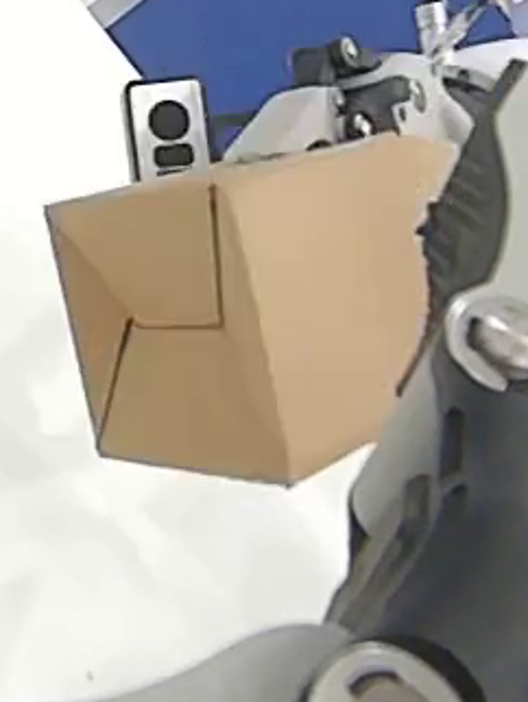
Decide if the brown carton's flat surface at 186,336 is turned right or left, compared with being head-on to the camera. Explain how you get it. Normal (right, down, forward): x=-0.68, y=0.17, z=-0.71
Result: left
